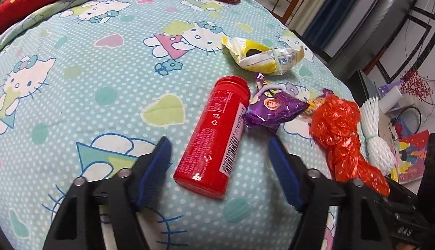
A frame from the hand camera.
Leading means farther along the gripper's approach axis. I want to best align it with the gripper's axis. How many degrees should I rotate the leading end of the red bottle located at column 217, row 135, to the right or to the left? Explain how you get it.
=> Ends: upper column 234, row 75; lower column 199, row 194
Axis, lower to upper (right, down, forward): (0.24, -0.82, 0.52)
Fingers: (-0.01, -0.41, 0.91)
Result: Turn it left by 17 degrees
